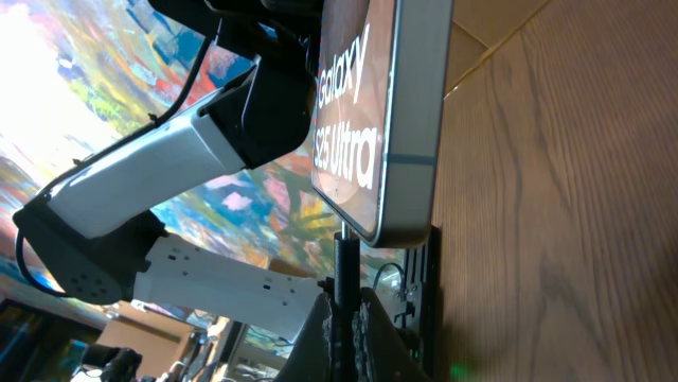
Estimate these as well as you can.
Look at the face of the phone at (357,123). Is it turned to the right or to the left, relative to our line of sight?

Left.

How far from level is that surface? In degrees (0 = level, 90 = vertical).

25°.

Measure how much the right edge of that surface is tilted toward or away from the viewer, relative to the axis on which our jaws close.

78° toward.

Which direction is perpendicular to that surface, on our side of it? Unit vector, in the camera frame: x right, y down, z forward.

x=-0.98, y=-0.06, z=-0.21

